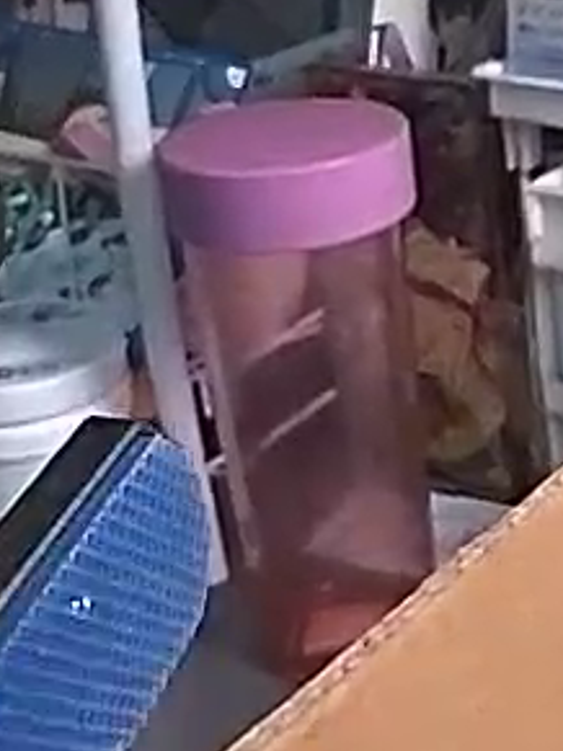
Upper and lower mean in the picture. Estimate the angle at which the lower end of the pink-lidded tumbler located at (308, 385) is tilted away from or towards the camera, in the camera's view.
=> Away from the camera by 30°.
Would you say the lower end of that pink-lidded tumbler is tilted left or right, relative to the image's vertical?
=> Right.
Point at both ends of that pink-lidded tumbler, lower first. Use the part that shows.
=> (362, 668) and (268, 99)
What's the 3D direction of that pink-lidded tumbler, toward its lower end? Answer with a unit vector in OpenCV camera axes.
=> (0.14, 0.87, 0.47)
